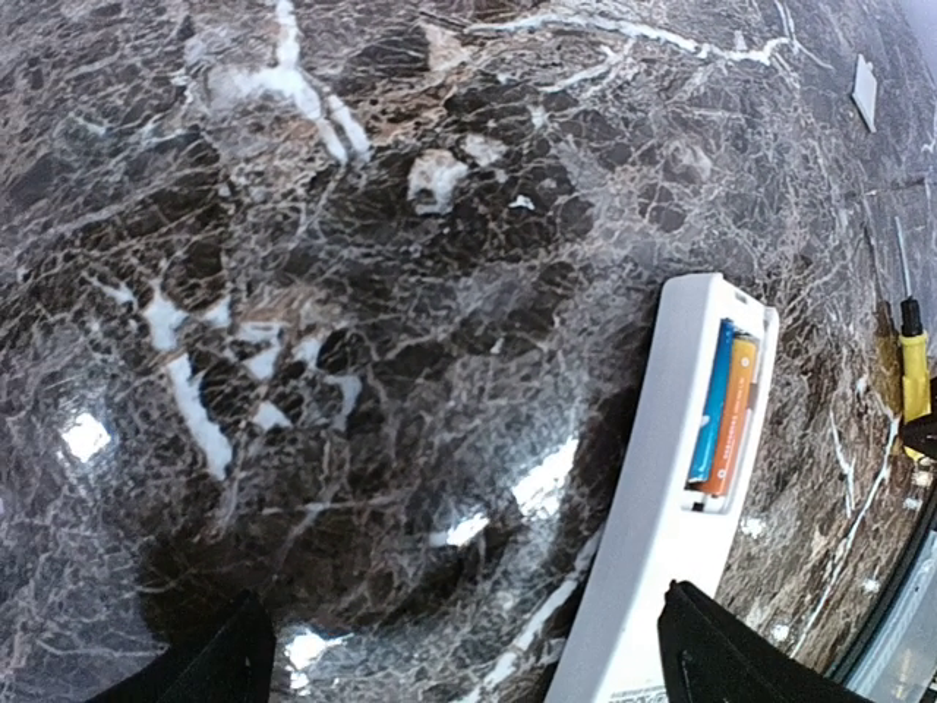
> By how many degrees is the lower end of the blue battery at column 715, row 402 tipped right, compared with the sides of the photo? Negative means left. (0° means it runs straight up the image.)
-11
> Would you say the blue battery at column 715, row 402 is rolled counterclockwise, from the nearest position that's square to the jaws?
No.
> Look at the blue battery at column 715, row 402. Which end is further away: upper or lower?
Upper.
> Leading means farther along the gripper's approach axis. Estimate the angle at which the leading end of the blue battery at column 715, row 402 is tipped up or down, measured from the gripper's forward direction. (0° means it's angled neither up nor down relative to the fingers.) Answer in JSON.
{"direction": "up", "degrees": 59}
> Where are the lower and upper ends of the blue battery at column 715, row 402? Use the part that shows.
column 696, row 484 and column 728, row 320
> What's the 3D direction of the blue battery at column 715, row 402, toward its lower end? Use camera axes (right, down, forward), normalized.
(-0.25, 0.96, -0.13)
